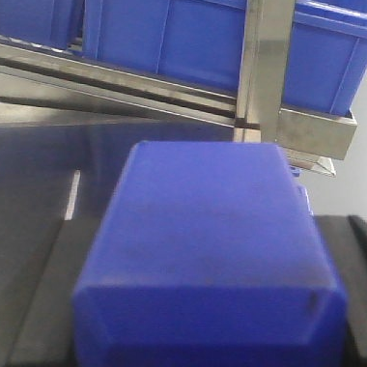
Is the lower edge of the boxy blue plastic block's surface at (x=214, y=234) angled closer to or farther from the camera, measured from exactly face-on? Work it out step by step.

Normal (right, down, forward): x=-0.04, y=-0.87, z=-0.48
Result: closer to the camera

